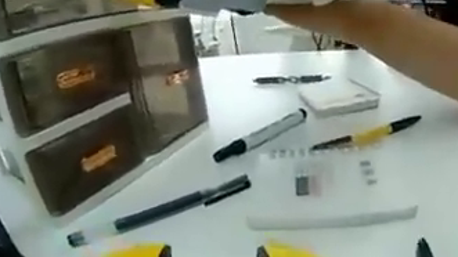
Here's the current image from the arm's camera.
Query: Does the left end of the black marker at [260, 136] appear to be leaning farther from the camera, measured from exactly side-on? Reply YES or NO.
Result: NO
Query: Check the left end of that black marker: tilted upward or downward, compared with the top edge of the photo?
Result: Down.
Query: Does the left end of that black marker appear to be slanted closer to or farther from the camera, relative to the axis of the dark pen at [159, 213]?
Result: Closer.
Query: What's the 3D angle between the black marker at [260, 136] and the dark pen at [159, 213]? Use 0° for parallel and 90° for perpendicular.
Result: 15°.
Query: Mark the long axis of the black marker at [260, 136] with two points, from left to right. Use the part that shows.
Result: [213, 159] and [307, 113]
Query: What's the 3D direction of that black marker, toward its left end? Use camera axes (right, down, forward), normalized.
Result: (-0.78, 0.33, -0.54)
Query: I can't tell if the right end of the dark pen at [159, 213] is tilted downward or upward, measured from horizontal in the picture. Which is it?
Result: Up.
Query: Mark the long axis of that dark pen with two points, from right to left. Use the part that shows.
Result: [249, 179] and [67, 240]
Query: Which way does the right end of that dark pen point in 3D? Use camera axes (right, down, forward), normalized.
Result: (0.90, -0.30, 0.31)
